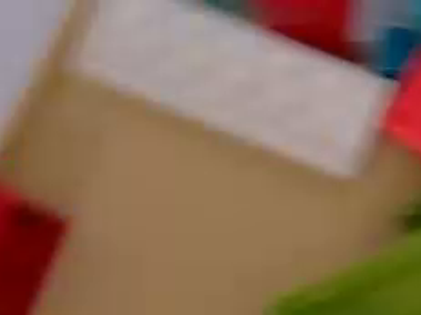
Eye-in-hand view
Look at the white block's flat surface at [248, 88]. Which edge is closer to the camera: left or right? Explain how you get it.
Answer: Normal (right, down, forward): (-0.37, -0.15, -0.91)
Result: the right edge
